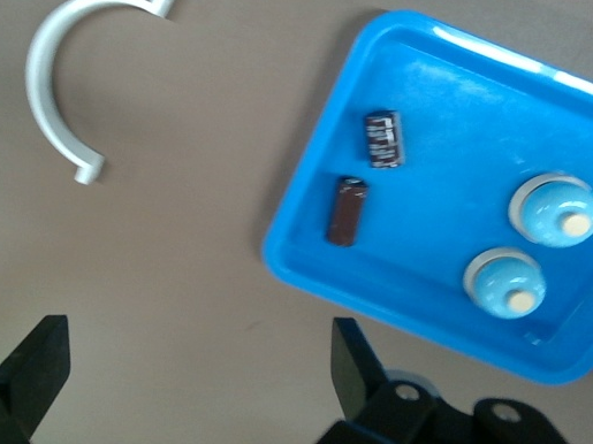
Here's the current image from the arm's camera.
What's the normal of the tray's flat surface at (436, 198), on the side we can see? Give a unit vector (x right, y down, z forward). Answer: [0.02, 0.39, -0.92]
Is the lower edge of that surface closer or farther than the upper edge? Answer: farther
